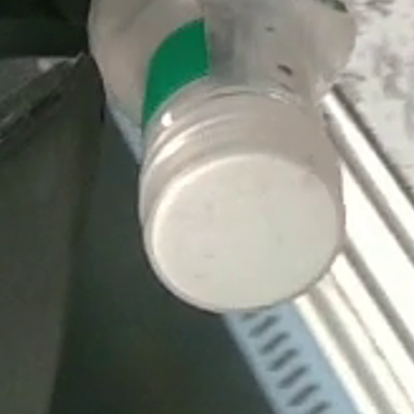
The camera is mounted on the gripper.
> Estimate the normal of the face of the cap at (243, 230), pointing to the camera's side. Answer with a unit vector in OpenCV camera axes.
x=0.02, y=0.54, z=-0.84
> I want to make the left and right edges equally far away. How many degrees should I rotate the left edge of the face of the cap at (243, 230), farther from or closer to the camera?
Turn it 4° farther from the camera.
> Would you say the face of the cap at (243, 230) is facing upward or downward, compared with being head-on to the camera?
Down.
